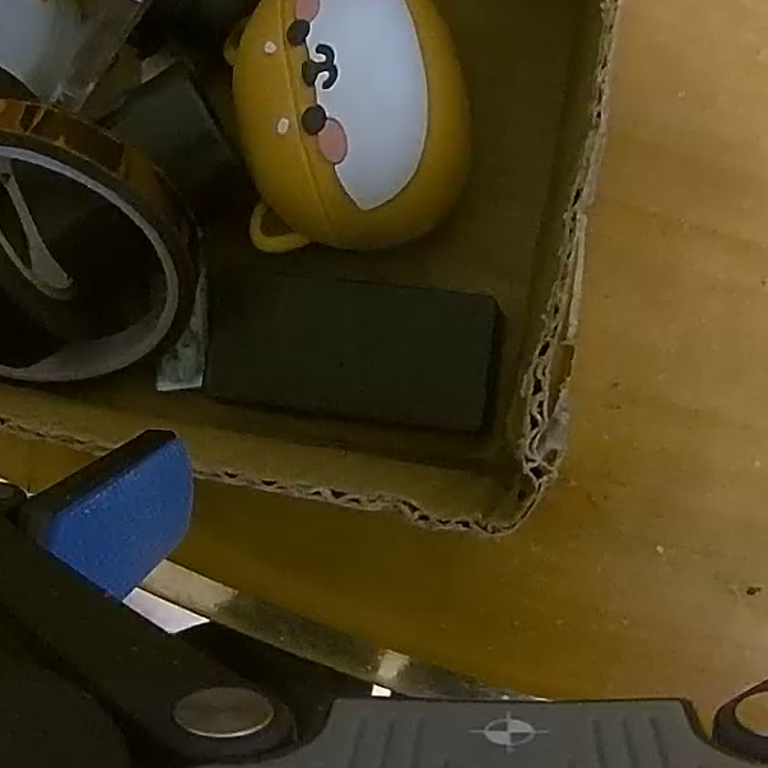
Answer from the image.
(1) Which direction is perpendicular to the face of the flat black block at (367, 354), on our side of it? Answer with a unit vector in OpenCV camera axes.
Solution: x=-0.19, y=0.00, z=-0.98
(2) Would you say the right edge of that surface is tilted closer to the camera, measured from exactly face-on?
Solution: Yes
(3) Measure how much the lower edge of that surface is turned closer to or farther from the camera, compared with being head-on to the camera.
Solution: 2 deg closer
